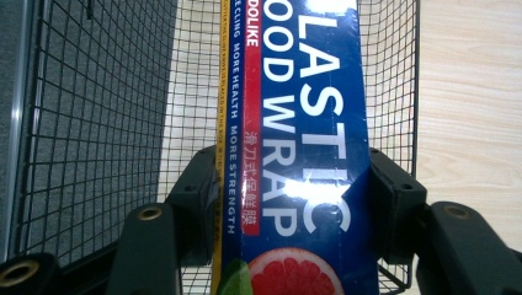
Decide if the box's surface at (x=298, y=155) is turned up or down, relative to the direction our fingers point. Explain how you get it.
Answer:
Normal (right, down, forward): x=0.16, y=-0.24, z=-0.96
Fingers: x=0.00, y=-0.30, z=0.95
Result: Up
